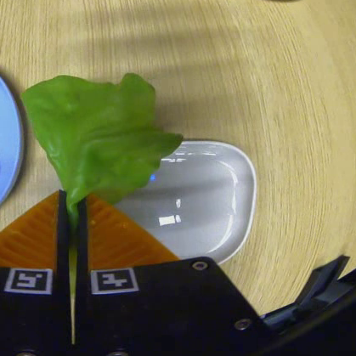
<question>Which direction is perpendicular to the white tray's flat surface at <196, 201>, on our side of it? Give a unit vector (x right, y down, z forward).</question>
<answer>x=0.16, y=0.12, z=-0.98</answer>
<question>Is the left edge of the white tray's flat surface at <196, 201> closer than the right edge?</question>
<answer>yes</answer>
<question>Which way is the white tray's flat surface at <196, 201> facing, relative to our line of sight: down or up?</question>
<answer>down</answer>
